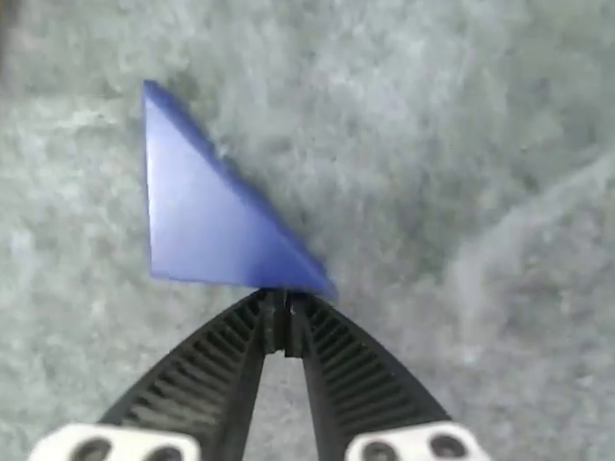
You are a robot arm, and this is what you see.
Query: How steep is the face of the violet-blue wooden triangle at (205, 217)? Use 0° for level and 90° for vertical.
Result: 0 degrees.
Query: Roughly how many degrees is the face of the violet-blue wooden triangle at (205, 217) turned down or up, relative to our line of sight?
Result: 19 degrees down.
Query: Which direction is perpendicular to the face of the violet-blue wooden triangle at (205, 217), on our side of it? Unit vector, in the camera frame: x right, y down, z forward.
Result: [0.01, 0.35, -0.94]
